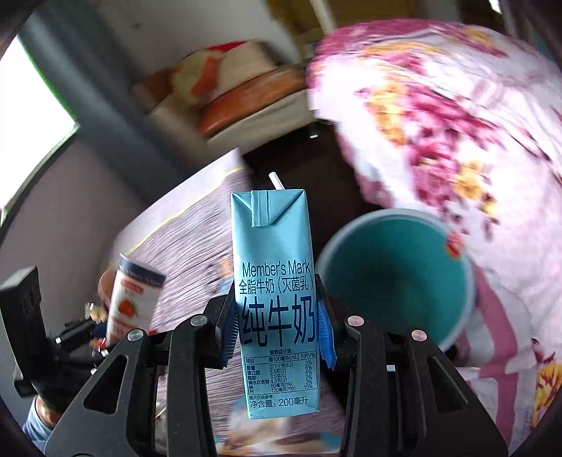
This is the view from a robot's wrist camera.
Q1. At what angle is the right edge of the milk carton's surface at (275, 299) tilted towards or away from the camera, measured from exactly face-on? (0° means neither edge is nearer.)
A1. away from the camera by 1 degree

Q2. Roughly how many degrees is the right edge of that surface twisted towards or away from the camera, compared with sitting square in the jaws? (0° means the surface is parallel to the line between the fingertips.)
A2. away from the camera by 2 degrees

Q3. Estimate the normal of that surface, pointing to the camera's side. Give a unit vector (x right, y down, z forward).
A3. [0.05, -0.22, -0.97]

